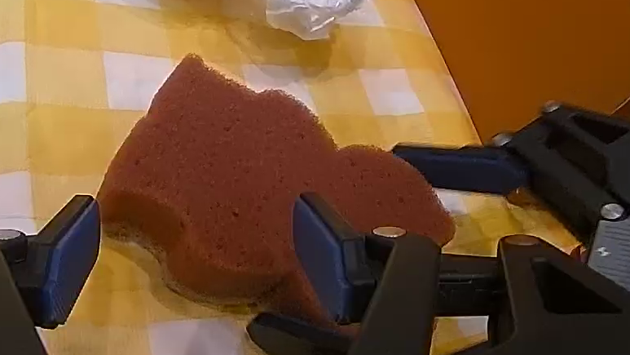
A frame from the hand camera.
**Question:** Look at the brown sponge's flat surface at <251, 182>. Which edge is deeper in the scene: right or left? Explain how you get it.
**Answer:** Normal (right, down, forward): x=0.45, y=-0.43, z=-0.78
Result: The right edge

